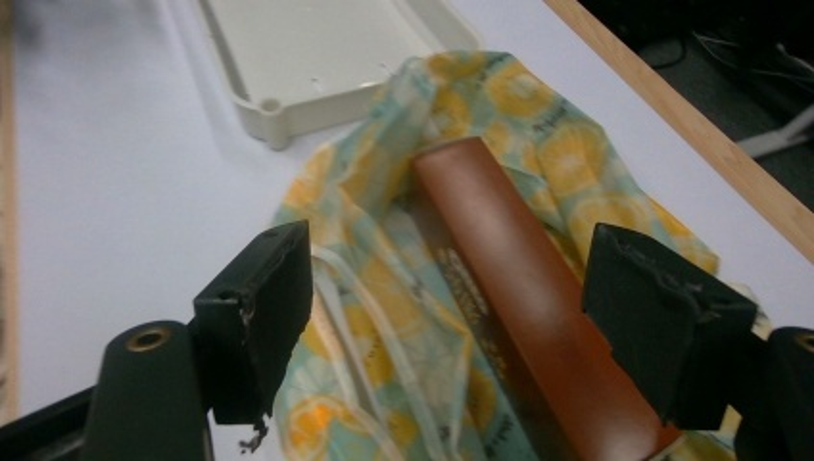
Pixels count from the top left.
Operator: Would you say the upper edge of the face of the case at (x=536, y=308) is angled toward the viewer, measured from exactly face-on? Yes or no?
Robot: No
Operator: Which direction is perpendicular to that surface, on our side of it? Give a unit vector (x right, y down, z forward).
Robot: [0.05, -0.50, -0.86]
